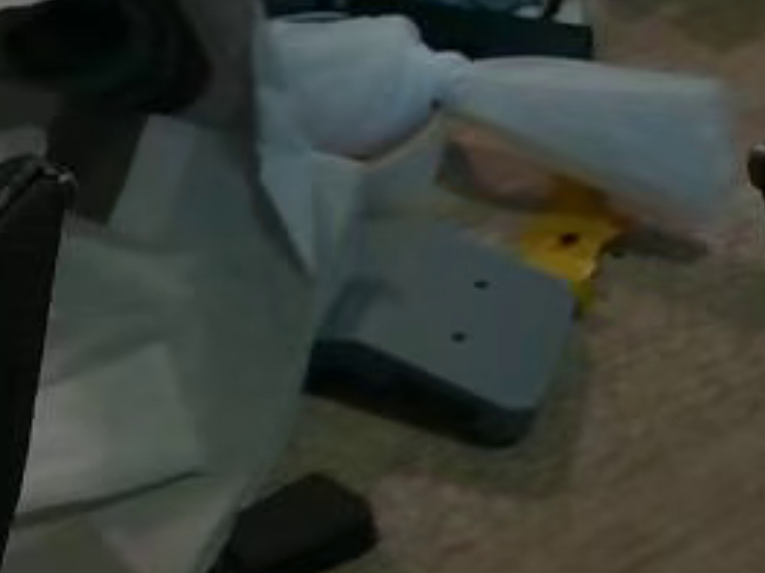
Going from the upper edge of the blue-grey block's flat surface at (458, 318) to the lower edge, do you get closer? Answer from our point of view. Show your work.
Normal (right, down, forward): x=0.11, y=-0.61, z=-0.78
Result: Yes
